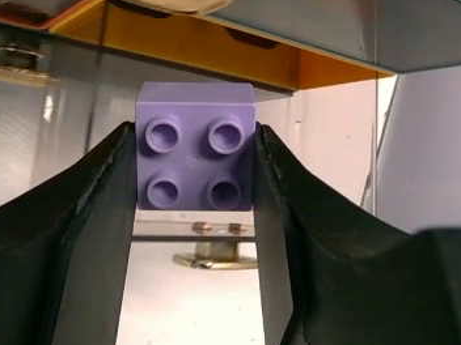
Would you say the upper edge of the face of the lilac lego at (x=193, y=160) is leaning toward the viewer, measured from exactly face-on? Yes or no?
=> Yes.
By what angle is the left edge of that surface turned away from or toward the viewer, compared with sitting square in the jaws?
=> 2° toward.
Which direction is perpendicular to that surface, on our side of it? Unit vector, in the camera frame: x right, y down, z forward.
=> x=0.05, y=0.34, z=-0.94
